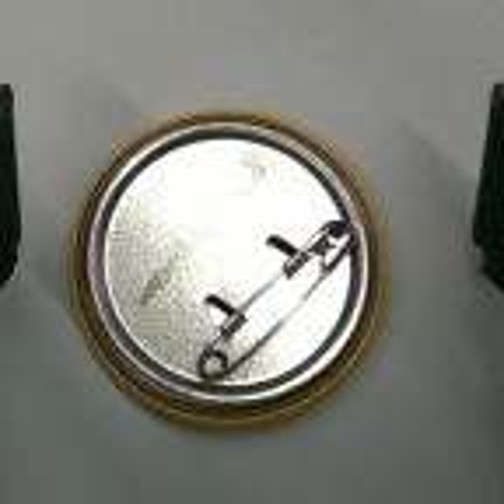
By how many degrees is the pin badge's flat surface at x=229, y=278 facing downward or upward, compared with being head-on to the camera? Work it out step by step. Normal (right, down, forward): (0.04, -0.19, -0.98)
Result: 9 degrees up
